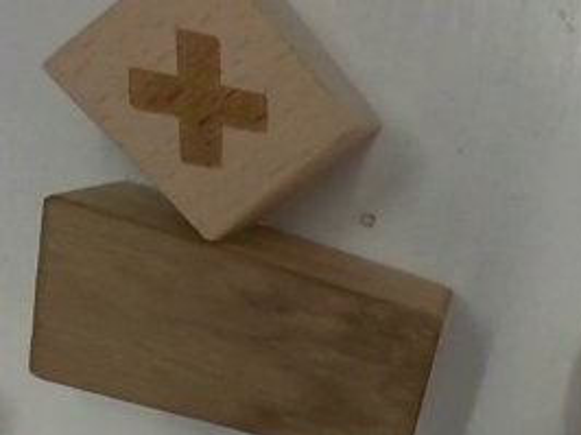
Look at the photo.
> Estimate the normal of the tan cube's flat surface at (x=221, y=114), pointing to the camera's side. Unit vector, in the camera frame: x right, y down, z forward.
[-0.21, 0.13, -0.97]
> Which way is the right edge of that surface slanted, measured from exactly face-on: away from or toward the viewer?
toward the viewer
